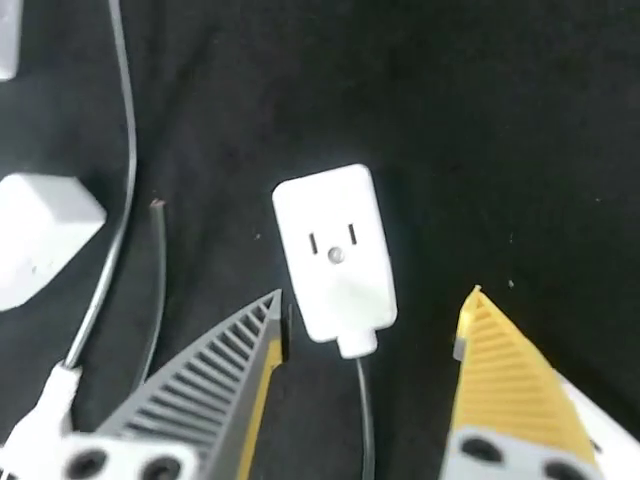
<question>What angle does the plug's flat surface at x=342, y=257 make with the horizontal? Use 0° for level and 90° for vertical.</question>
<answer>1°</answer>
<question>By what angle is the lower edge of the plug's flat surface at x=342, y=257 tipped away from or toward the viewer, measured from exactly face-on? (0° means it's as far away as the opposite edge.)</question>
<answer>away from the viewer by 7°</answer>
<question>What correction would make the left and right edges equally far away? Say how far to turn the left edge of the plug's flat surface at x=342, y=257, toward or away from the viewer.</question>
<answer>turn it toward the viewer by 1°</answer>
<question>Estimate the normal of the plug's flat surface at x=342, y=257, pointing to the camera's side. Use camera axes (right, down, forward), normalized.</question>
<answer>[-0.07, 0.08, -0.99]</answer>
